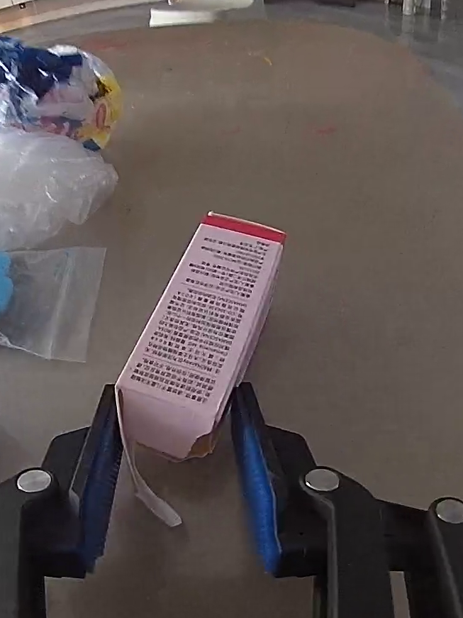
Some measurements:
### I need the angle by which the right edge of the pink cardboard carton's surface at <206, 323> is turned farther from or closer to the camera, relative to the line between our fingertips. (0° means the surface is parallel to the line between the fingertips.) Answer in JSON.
{"direction": "closer", "degrees": 5}

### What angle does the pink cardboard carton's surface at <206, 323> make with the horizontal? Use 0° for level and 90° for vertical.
3°

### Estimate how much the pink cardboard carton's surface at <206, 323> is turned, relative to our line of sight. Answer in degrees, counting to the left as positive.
3

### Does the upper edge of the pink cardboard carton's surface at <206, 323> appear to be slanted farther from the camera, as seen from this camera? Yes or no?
yes

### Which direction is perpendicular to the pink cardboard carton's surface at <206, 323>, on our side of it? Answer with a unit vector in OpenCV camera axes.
(0.01, -0.59, -0.81)

